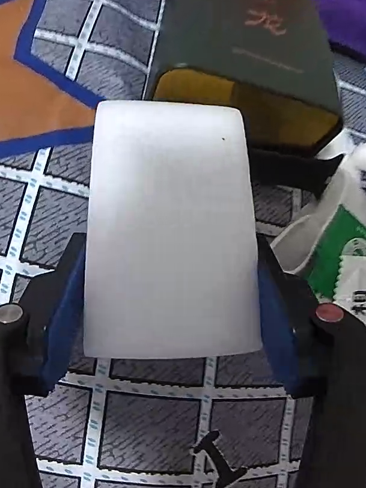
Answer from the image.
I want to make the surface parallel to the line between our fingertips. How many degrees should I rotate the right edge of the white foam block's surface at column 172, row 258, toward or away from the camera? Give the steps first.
Normal (right, down, forward): (0.16, -0.05, -0.99)
Line between the fingertips: (1.00, 0.00, 0.05)
Result: turn it 6° toward the camera
